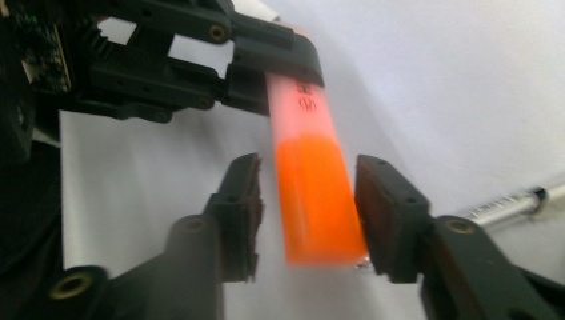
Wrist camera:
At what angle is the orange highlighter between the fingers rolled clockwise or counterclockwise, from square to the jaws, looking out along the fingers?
11 degrees counterclockwise.
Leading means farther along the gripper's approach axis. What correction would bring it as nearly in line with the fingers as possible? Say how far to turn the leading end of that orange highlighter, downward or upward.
Turn it 45 degrees downward.
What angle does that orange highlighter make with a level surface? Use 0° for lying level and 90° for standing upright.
6 degrees.
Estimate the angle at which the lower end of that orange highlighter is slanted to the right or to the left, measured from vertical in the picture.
11 degrees to the right.
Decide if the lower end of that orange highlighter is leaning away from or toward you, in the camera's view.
Toward me.
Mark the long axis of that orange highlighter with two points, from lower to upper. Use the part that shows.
column 330, row 268 and column 290, row 68
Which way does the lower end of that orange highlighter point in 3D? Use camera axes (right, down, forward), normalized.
x=0.14, y=0.89, z=-0.44
